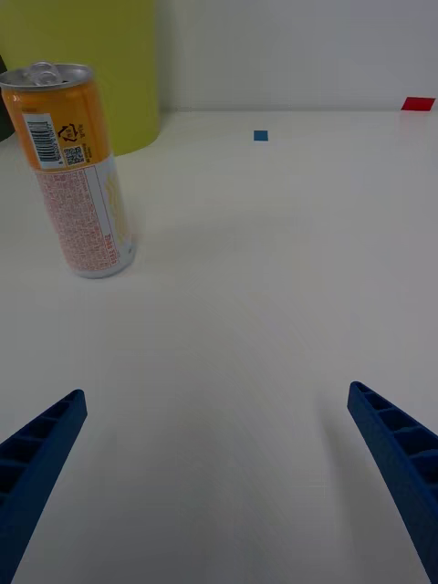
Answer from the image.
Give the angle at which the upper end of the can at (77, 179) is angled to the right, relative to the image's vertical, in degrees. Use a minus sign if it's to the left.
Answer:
-18
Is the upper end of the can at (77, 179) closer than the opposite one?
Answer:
yes
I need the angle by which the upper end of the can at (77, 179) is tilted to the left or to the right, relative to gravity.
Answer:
2 deg left
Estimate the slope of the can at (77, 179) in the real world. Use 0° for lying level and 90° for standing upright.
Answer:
87 deg
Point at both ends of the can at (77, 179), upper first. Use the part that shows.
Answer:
(38, 62) and (108, 275)
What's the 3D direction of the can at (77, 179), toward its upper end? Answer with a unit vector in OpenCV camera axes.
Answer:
(-0.02, -0.69, -0.72)
